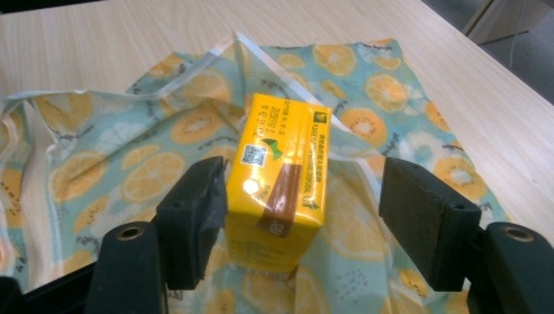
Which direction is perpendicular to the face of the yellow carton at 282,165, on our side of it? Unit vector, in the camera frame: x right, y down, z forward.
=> [0.09, -0.50, -0.86]
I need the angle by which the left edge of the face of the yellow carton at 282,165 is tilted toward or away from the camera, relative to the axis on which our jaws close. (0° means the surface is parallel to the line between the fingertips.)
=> Toward the camera by 4°.
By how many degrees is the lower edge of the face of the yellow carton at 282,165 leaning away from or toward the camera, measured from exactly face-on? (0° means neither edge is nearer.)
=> Toward the camera by 29°.
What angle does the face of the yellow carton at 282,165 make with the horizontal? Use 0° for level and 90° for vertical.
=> 2°.
